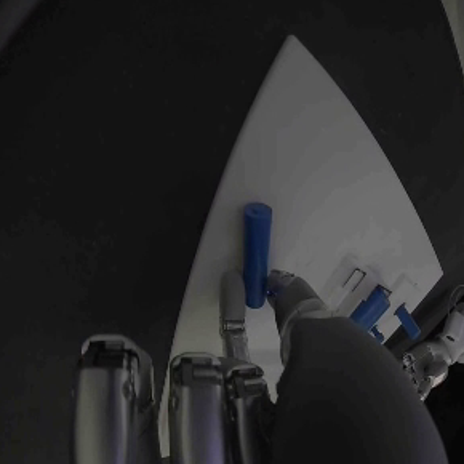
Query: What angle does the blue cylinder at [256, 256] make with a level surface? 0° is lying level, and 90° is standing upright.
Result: 2°
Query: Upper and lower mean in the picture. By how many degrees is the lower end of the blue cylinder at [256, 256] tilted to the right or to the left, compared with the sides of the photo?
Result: 2° to the left
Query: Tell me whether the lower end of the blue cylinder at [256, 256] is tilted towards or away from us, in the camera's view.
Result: Away from us
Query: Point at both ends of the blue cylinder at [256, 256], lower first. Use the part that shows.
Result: [254, 308] and [258, 203]
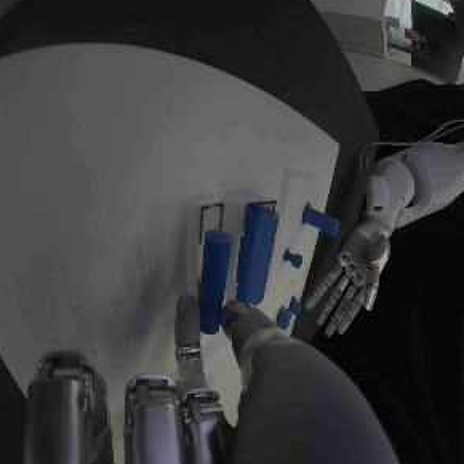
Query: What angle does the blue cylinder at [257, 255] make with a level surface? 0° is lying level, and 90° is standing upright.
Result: 1°
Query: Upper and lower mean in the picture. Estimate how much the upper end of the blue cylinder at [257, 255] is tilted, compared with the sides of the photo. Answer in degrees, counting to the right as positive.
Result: 11
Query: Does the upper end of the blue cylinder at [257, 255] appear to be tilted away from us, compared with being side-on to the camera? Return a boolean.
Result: False
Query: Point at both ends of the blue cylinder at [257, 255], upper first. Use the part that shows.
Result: [266, 207] and [248, 303]
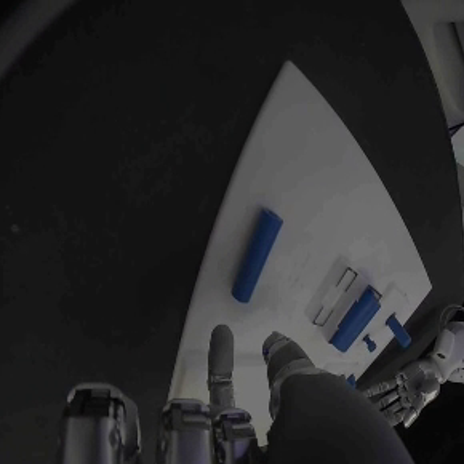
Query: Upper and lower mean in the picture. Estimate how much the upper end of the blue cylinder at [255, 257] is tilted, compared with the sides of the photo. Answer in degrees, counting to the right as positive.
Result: 21
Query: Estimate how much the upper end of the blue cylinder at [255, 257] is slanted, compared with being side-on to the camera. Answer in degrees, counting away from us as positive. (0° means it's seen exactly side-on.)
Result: -18
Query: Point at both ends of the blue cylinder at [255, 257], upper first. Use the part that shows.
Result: [273, 213] and [239, 300]
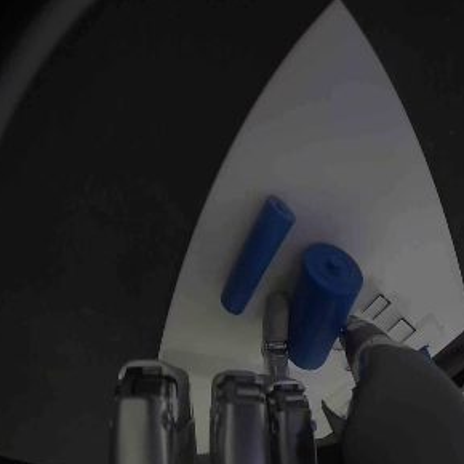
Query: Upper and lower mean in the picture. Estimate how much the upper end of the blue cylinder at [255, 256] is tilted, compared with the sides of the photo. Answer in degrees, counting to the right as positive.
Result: 28
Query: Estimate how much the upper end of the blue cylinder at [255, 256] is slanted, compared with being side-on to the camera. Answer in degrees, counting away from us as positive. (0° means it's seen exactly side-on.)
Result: -29
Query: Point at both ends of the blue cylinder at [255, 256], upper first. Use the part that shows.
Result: [284, 203] and [228, 310]
